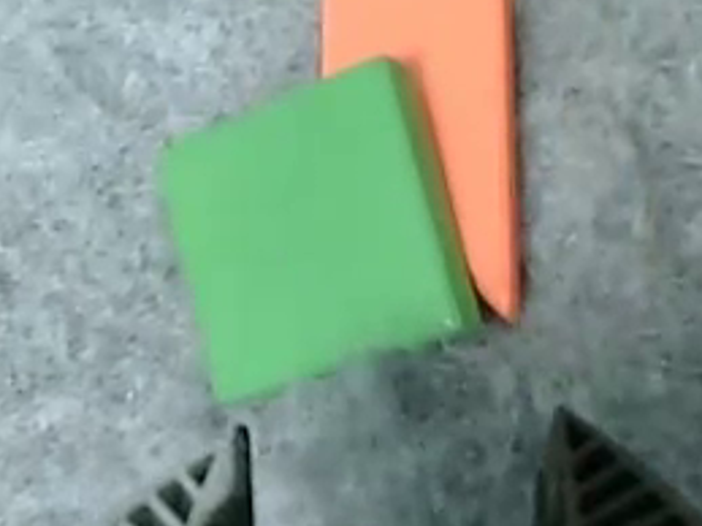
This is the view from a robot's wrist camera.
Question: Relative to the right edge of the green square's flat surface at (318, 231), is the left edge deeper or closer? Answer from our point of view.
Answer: Deeper

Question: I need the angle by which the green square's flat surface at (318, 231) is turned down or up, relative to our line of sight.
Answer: Up by 15°

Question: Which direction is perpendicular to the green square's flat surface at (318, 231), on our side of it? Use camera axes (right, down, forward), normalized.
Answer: (-0.27, -0.22, -0.94)

